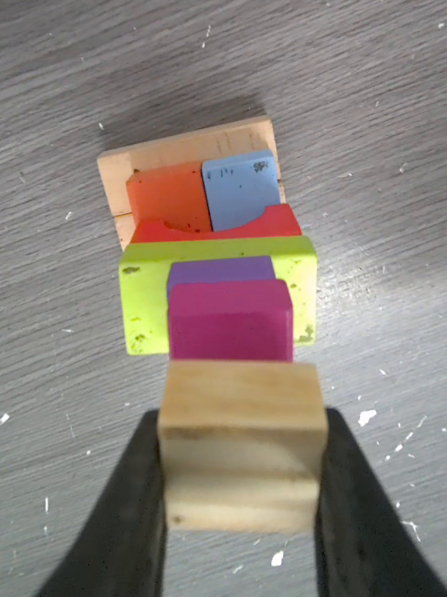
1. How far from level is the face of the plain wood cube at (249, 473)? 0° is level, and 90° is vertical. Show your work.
Normal (right, down, forward): [-0.04, 0.52, -0.85]
Up: [0.01, 0.48, -0.88]
Result: 4 deg
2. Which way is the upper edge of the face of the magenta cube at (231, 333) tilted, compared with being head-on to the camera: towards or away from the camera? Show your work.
Normal (right, down, forward): [-0.04, 0.37, -0.93]
Result: towards
